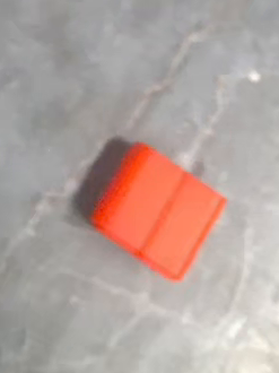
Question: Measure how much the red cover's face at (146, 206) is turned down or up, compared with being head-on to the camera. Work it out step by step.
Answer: Normal (right, down, forward): (0.22, 0.09, -0.97)
Result: Down by 7 degrees

